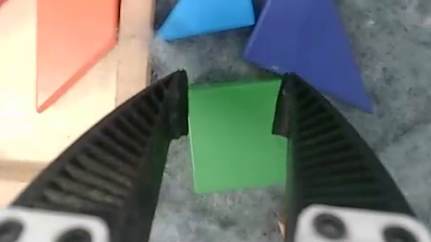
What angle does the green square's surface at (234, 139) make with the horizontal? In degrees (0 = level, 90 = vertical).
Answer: 2 deg
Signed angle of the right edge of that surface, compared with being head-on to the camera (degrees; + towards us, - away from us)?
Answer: -3
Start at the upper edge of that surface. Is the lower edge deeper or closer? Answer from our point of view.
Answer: Deeper
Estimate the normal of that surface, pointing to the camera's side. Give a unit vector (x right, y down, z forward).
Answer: x=0.01, y=0.32, z=-0.95
